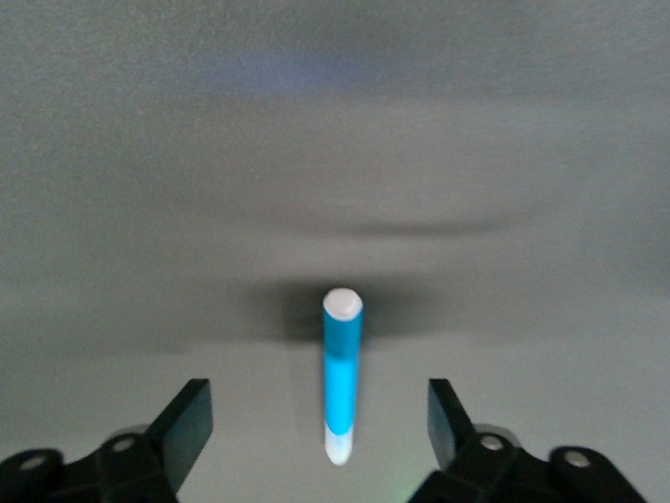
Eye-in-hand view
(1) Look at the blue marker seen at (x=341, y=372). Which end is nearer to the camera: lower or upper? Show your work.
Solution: Ends: upper (x=344, y=288); lower (x=338, y=464)
Axis, lower to upper (right, down, forward): x=0.01, y=-0.78, z=-0.63
Result: The upper end
